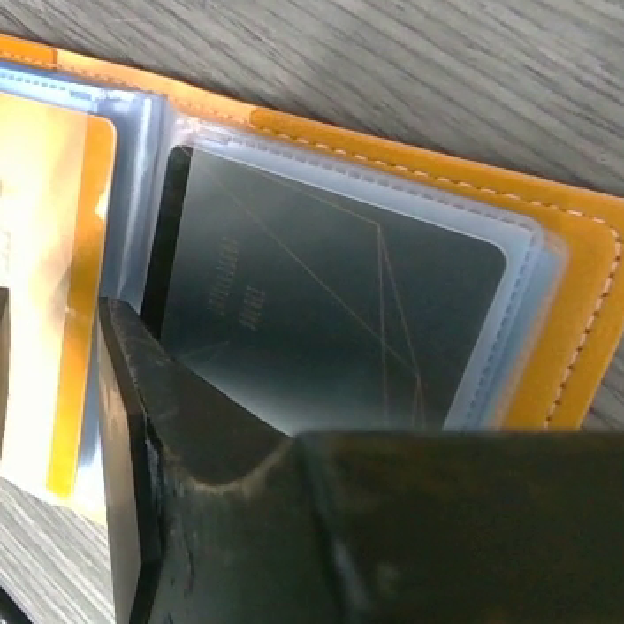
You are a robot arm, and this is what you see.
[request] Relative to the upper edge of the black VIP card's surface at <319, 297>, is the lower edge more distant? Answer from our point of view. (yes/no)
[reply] yes
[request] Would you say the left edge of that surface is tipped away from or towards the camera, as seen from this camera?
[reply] away
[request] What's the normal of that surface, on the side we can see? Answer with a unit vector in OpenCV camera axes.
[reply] x=-0.36, y=0.32, z=-0.88
